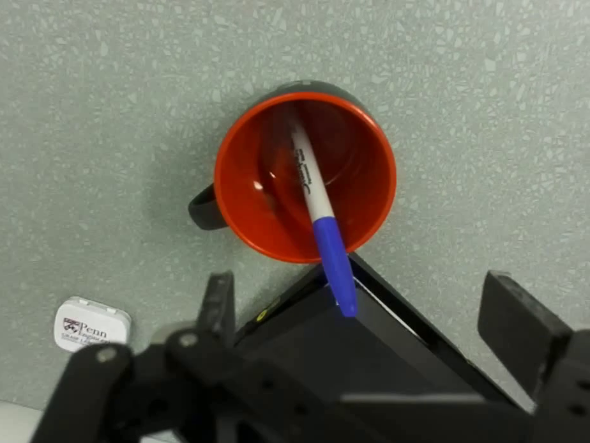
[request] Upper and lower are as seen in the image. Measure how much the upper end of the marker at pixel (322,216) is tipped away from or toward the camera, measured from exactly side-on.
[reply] Away by 28 deg
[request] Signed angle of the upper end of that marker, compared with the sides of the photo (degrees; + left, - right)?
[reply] 16
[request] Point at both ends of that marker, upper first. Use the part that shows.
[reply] (293,116) and (351,317)
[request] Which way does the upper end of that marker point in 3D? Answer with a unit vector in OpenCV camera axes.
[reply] x=-0.22, y=-0.86, z=0.46
